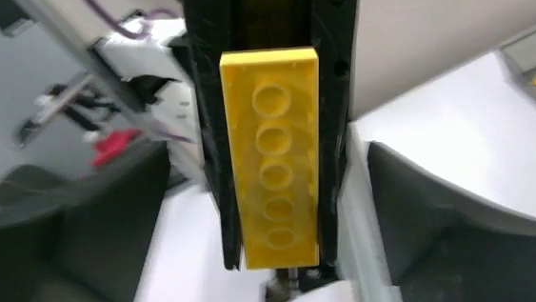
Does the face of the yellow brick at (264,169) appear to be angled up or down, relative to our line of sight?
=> down
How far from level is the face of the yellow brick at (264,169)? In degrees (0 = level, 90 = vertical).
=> 86 degrees
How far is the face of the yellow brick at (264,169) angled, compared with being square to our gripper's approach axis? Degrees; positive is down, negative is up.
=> -27
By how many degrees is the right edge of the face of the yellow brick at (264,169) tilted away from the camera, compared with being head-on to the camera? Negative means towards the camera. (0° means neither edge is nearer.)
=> 2
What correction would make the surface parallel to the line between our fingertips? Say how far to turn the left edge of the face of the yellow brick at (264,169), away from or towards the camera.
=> turn it away from the camera by 4 degrees
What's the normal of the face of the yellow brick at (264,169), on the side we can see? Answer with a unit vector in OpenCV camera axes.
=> [0.03, 0.51, -0.86]
